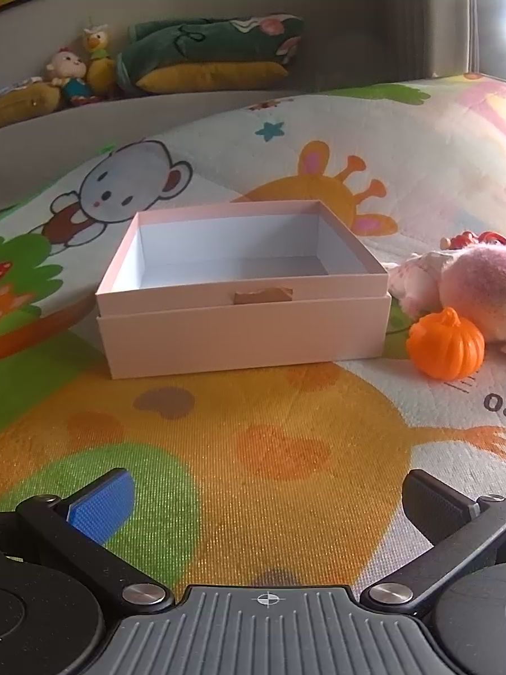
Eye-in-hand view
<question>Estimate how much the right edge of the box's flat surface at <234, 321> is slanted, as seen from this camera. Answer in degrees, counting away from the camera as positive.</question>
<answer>3</answer>
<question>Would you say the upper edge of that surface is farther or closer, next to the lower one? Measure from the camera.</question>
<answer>Closer.</answer>
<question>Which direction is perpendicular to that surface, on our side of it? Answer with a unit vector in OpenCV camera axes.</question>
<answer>x=0.09, y=0.47, z=-0.88</answer>
